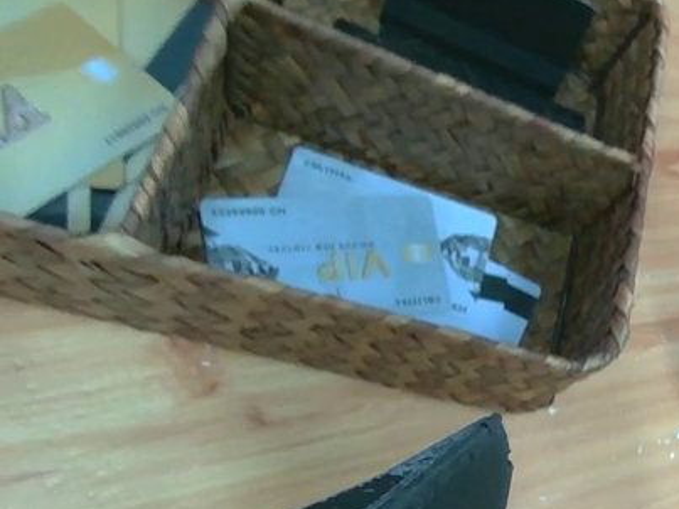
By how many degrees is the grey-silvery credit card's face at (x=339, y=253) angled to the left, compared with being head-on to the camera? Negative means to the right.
-6

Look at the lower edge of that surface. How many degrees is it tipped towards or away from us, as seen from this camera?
towards by 20°

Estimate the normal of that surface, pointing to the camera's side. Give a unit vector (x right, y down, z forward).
(0.09, -0.33, -0.94)

